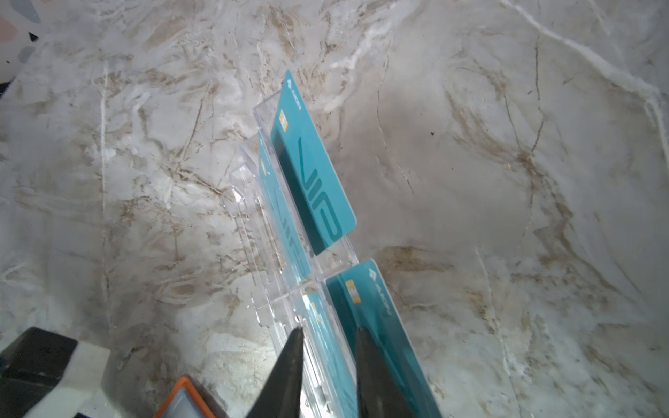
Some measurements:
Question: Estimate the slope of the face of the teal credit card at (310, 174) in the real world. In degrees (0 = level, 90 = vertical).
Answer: 52 degrees

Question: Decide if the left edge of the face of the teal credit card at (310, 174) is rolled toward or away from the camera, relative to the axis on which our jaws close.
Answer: away

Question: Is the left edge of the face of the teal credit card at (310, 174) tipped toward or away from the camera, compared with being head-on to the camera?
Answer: away

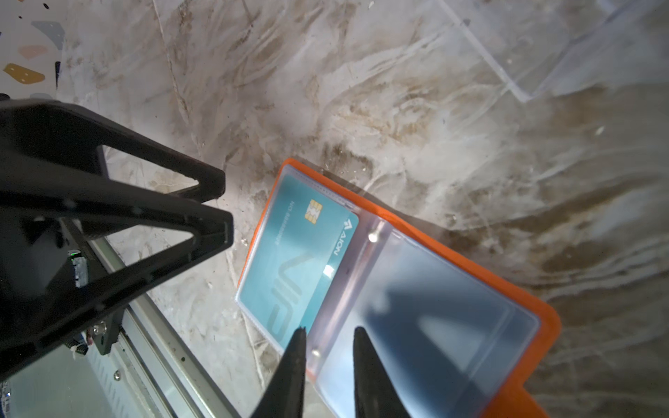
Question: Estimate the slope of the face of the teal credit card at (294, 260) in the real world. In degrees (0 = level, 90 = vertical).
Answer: 3 degrees

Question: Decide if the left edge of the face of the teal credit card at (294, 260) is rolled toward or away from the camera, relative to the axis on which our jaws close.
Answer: away

